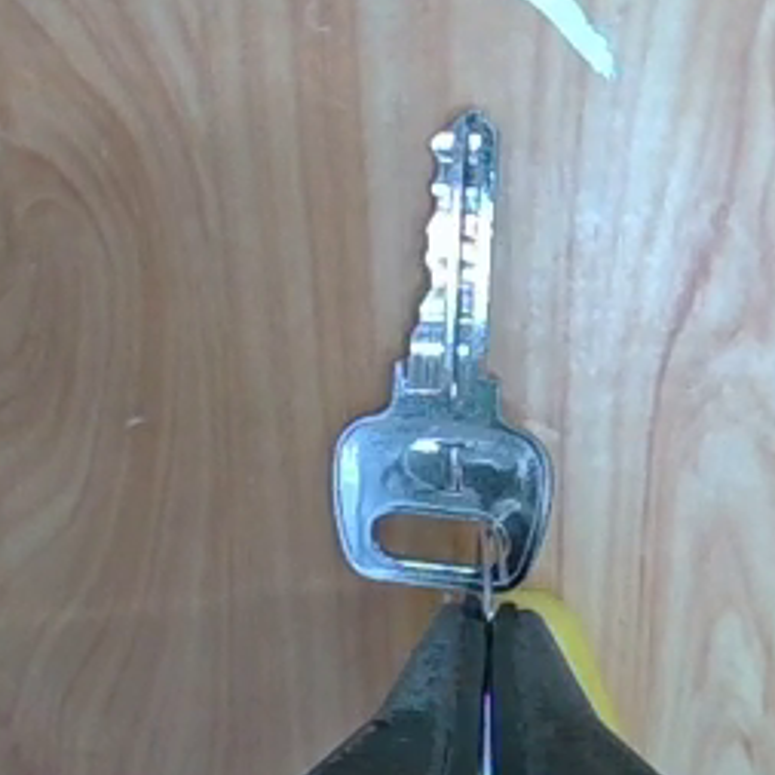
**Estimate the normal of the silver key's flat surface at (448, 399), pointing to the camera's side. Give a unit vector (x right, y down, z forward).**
x=0.10, y=0.24, z=-0.97

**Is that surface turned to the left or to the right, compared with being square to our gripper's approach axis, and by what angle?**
12 deg to the right

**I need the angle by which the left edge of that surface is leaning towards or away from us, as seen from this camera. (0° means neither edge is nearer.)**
8 deg towards us

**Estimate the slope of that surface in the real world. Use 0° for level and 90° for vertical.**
3 deg

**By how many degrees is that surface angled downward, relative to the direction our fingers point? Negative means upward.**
-33

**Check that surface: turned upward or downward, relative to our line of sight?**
Downward

